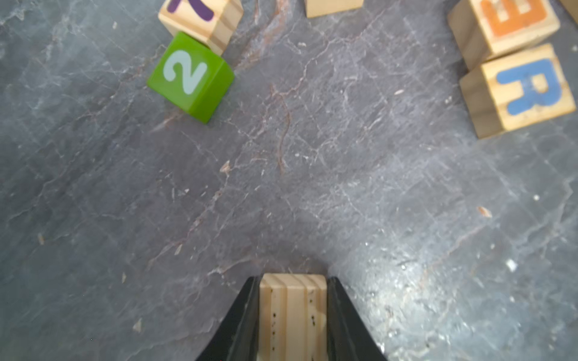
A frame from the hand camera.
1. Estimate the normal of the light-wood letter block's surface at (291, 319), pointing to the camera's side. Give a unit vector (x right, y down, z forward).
(-0.03, -0.18, -0.98)
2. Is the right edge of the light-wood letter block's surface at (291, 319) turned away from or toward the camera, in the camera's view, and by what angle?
1 degree toward
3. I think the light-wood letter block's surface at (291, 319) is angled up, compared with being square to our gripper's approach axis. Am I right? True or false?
True
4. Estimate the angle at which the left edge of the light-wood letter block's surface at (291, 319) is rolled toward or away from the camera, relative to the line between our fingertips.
1 degree away
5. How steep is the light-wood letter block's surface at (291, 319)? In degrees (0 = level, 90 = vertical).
8 degrees
